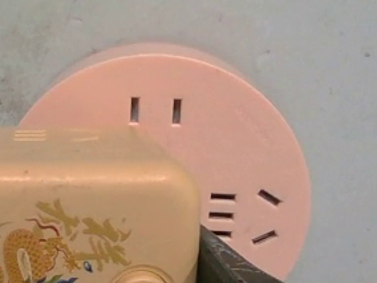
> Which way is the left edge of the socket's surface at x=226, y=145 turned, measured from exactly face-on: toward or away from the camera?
toward the camera
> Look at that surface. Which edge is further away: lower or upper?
the lower edge
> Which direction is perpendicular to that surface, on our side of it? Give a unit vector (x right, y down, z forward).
x=0.15, y=0.30, z=-0.94
